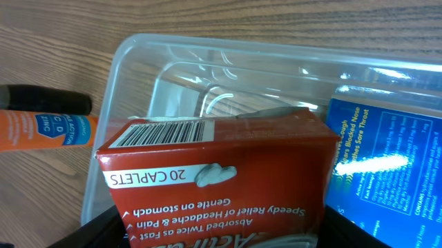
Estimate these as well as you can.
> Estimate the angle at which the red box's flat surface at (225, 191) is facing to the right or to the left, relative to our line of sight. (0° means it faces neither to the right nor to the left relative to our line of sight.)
6 degrees right
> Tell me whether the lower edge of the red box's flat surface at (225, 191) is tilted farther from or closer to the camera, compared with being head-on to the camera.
Farther
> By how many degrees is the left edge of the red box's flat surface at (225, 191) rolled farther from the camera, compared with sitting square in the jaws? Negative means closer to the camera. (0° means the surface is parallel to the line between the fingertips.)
-4
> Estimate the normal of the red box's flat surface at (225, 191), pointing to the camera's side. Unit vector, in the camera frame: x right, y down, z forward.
(0.06, 0.35, -0.93)
